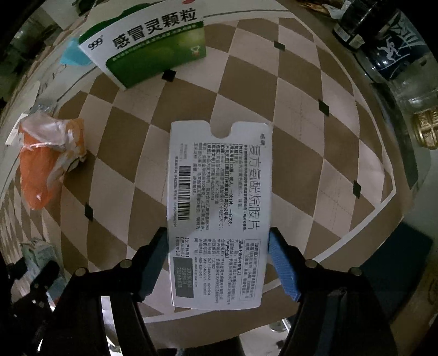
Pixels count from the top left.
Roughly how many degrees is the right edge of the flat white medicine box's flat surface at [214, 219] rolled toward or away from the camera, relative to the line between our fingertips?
1 deg away
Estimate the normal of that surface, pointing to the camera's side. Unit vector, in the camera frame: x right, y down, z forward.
(0.02, -0.08, -1.00)
